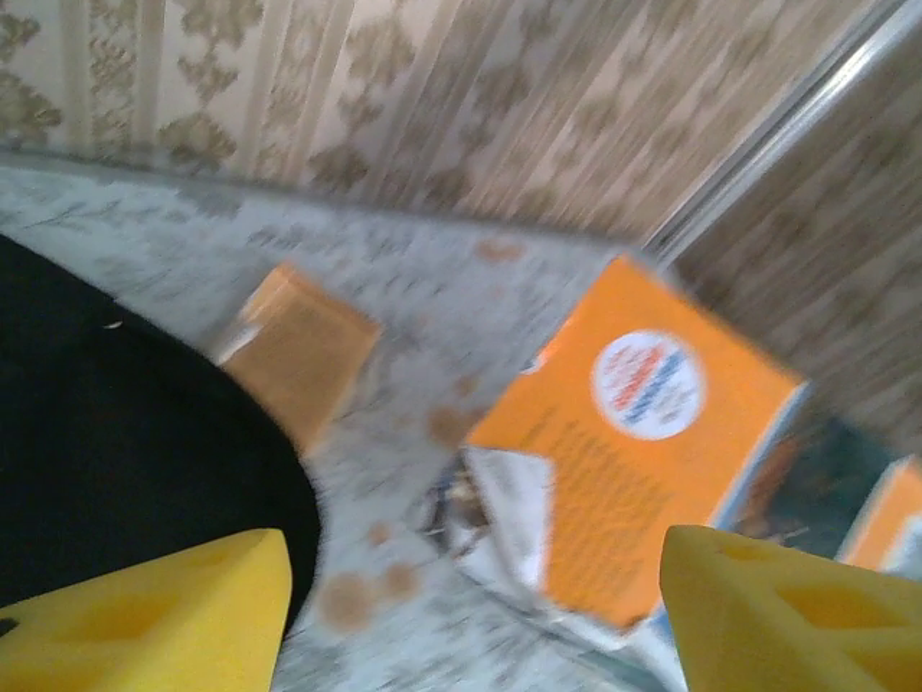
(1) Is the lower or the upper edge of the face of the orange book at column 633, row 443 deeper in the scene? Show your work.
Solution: Normal (right, down, forward): x=0.06, y=-0.34, z=-0.94
Result: the upper edge
